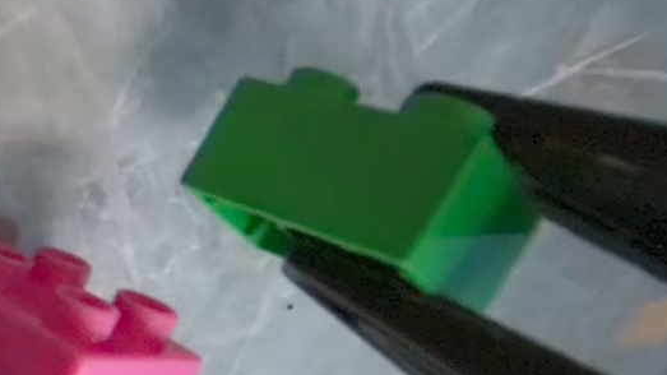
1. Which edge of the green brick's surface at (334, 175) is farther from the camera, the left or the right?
The left edge.
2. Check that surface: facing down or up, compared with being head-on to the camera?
Up.
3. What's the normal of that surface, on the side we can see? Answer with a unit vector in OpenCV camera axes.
x=-0.25, y=-0.32, z=-0.91
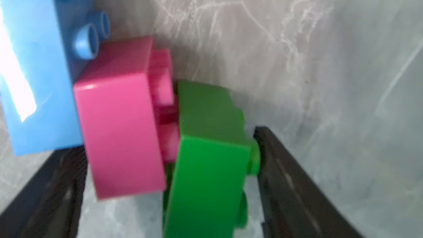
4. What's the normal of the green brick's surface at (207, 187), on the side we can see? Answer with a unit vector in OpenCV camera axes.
x=0.11, y=0.51, z=-0.85
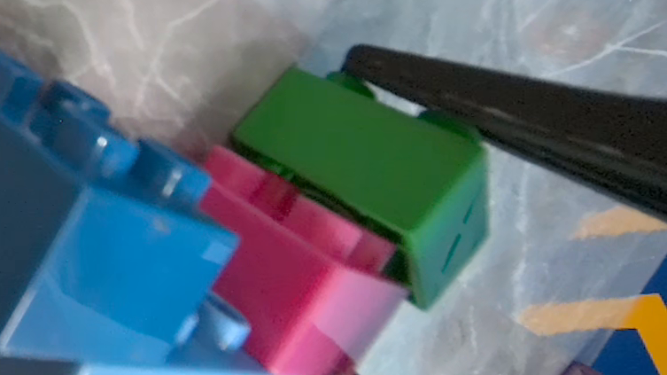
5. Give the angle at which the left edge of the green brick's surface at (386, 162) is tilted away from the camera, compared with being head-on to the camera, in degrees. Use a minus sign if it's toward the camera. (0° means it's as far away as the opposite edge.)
1
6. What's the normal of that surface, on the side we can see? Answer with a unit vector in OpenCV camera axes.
x=-0.06, y=-0.43, z=-0.90
